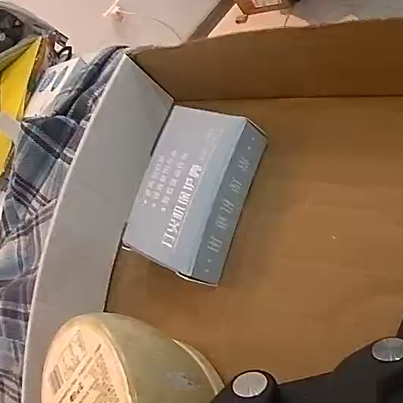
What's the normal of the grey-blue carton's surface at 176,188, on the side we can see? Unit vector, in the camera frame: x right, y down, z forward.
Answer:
(-0.64, -0.36, -0.68)
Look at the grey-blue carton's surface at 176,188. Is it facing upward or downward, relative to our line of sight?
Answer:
Upward.
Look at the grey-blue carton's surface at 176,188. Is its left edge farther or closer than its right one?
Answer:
Farther.
